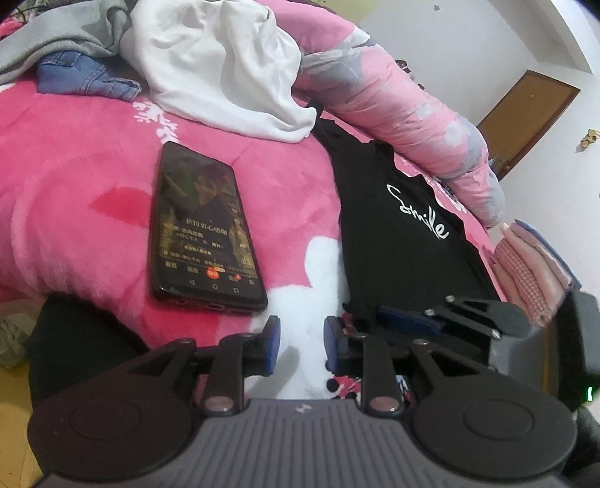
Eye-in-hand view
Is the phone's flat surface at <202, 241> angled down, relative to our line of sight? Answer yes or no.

no

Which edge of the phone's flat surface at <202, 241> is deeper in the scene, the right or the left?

the right edge

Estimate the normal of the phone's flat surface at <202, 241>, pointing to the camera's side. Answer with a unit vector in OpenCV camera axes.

(0.64, -0.63, -0.45)

